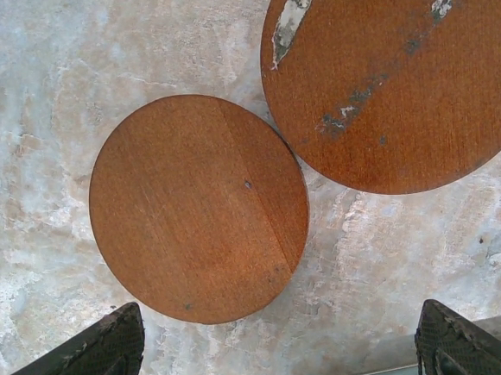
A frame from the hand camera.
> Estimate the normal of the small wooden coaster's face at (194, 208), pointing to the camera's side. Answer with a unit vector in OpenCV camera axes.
x=-0.23, y=0.11, z=-0.97
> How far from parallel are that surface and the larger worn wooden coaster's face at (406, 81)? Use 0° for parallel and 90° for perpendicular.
6 deg
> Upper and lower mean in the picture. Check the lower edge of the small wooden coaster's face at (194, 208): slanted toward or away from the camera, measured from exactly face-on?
Away
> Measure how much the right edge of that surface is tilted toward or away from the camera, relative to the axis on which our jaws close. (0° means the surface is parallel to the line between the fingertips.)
Toward by 9 deg
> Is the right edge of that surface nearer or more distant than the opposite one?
Nearer
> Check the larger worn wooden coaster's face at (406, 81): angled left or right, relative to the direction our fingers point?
Left
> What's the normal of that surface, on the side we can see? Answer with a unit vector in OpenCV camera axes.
x=-0.23, y=0.21, z=-0.95
